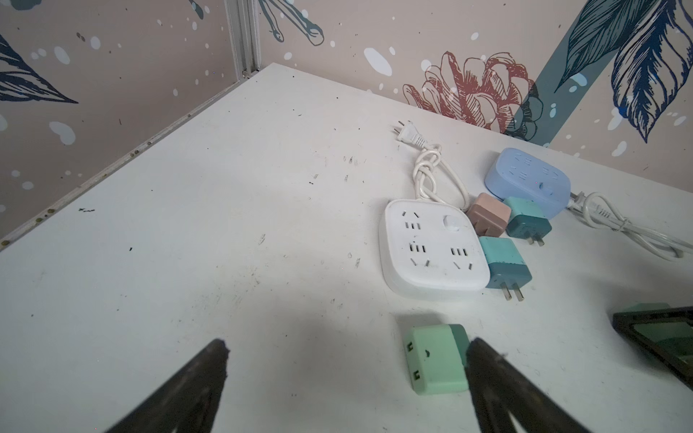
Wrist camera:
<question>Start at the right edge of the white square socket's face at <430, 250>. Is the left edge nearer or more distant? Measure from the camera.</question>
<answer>nearer</answer>
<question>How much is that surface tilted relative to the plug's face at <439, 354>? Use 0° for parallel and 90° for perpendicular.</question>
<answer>4 deg</answer>
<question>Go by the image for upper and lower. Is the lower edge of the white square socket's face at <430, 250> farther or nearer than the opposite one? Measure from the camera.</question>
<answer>nearer</answer>
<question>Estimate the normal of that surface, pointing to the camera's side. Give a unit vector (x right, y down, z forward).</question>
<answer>x=0.14, y=-0.63, z=-0.76</answer>
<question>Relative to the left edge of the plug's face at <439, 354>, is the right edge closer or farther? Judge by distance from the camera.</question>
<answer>farther</answer>
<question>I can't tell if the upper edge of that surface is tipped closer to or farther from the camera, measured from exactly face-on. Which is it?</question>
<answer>farther from the camera</answer>
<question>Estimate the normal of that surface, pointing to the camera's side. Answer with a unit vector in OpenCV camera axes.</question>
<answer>x=0.08, y=-0.64, z=-0.77</answer>
